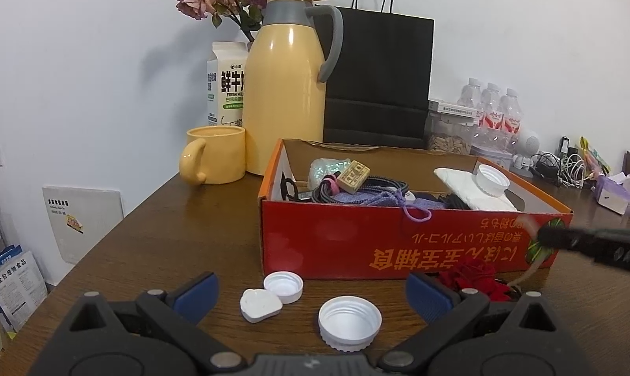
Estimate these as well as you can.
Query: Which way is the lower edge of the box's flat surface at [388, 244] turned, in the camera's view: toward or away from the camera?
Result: Away from the camera.
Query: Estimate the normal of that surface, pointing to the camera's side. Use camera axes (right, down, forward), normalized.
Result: (0.04, 0.41, -0.91)
